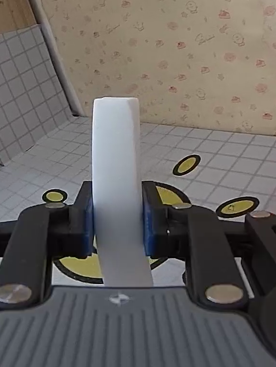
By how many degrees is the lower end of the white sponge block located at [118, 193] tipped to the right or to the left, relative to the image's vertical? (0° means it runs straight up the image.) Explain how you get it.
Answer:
Ends: lower [122, 288]; upper [114, 97]
Result: 2° right
